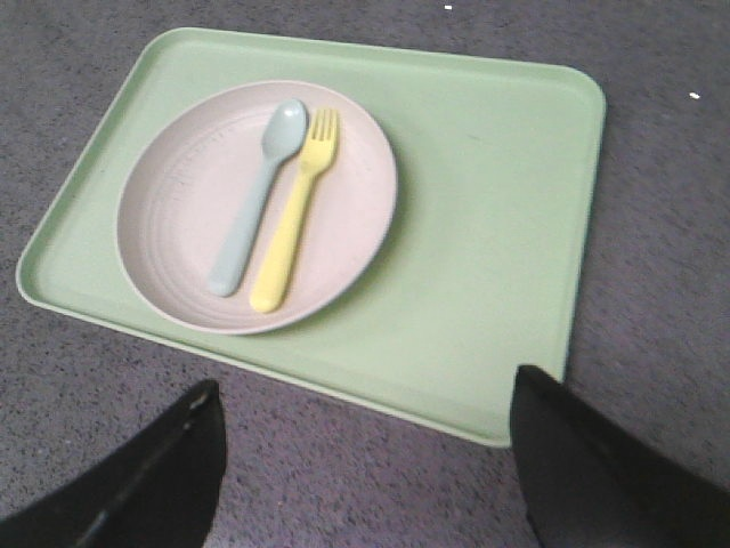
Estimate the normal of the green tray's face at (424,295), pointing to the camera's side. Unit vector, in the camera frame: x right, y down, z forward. (-0.18, -0.43, -0.89)
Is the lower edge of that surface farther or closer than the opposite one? closer
